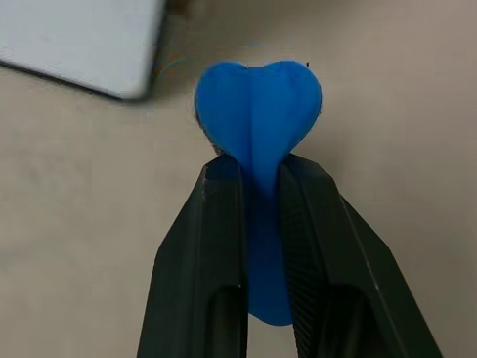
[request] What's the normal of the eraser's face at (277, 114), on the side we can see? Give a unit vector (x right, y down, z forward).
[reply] x=-0.11, y=-0.18, z=-0.98
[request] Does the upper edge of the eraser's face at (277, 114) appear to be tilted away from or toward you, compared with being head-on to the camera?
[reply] Away from me.
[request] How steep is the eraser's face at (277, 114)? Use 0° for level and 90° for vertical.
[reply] 20°.
